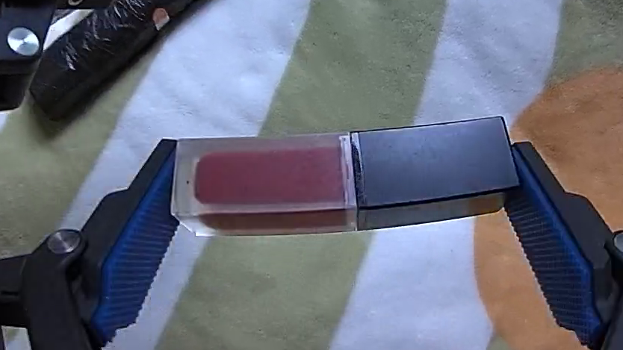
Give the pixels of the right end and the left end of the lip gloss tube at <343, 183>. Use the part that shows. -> <515, 161> and <170, 189>
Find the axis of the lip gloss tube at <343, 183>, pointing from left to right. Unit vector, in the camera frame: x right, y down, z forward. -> x=1.00, y=-0.07, z=-0.04
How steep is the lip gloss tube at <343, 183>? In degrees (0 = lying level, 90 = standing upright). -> 2°.
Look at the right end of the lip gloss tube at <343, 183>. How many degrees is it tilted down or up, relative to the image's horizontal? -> 5° up.
